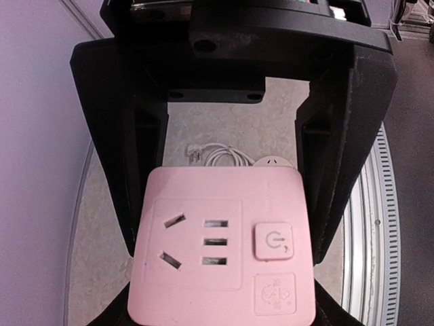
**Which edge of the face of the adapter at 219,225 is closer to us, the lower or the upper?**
the lower edge

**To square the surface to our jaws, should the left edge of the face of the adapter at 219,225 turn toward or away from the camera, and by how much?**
turn it toward the camera by 3°

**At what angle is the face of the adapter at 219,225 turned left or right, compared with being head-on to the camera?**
left by 3°

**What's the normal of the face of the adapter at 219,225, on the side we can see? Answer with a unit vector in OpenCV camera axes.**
[-0.06, -0.53, -0.84]

